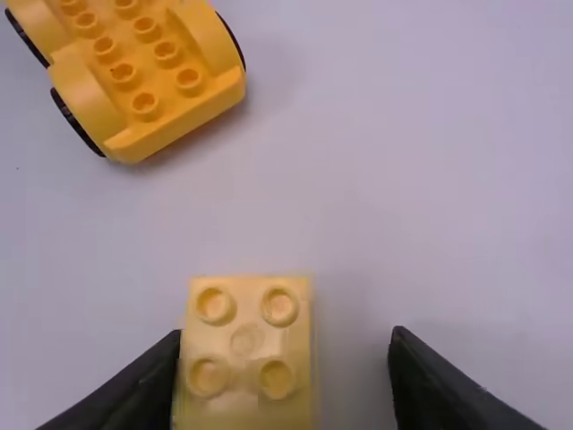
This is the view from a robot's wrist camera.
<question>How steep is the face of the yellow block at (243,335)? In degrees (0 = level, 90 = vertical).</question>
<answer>3°</answer>
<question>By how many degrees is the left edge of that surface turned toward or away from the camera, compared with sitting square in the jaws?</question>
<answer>Away from the camera by 2°</answer>
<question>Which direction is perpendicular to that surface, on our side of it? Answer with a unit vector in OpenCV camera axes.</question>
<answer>x=-0.04, y=-0.35, z=-0.94</answer>
